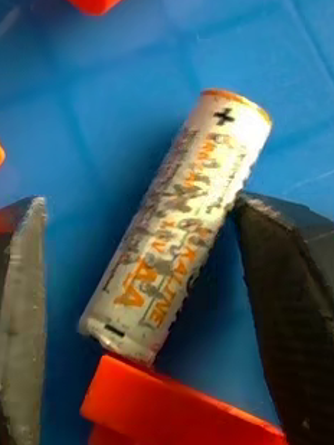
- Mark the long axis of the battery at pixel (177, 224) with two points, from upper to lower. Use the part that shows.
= (239, 95) and (113, 352)
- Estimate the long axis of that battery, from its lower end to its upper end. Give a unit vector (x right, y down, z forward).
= x=0.44, y=-0.88, z=0.19
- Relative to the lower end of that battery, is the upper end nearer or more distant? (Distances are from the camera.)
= More distant.
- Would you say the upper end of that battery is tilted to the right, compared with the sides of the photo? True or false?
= True.
